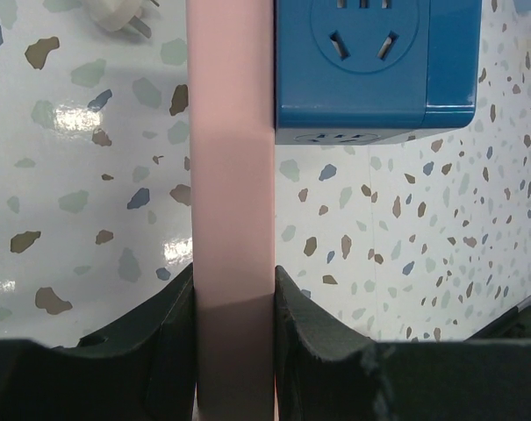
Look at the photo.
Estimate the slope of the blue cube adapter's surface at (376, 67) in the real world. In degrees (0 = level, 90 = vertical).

29 degrees

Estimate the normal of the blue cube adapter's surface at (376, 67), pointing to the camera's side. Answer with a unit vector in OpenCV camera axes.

(0.05, 0.12, -0.99)

